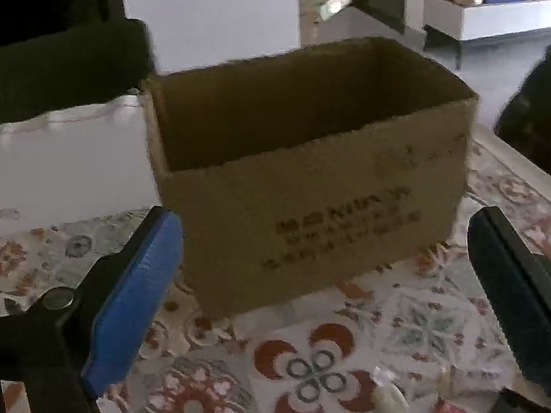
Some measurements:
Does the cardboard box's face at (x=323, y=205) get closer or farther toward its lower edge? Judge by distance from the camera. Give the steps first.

Normal (right, down, forward): x=0.29, y=0.64, z=-0.71
Result: Farther

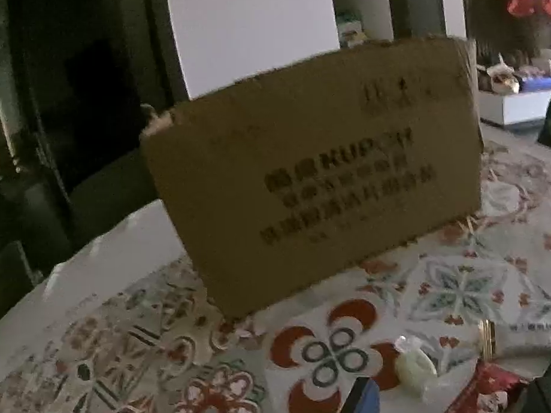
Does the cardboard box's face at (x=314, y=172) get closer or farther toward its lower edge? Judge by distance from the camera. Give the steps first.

Normal (right, down, forward): x=0.16, y=0.38, z=-0.91
Result: Farther

